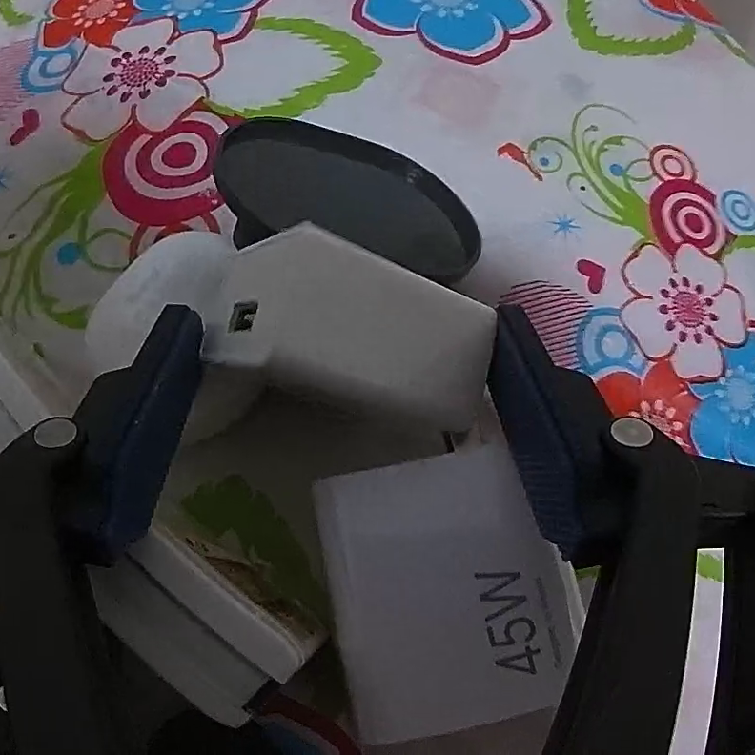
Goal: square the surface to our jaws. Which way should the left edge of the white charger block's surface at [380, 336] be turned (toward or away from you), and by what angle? turn it away from me by 27°
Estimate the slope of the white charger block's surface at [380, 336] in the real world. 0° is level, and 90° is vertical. 37°
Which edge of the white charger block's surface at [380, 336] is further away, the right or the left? the right edge
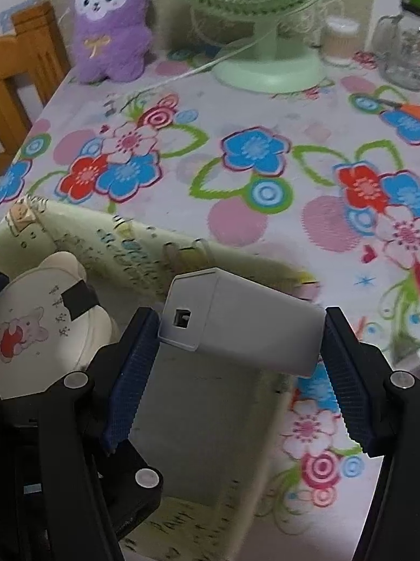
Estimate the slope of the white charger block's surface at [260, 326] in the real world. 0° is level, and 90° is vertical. 37°
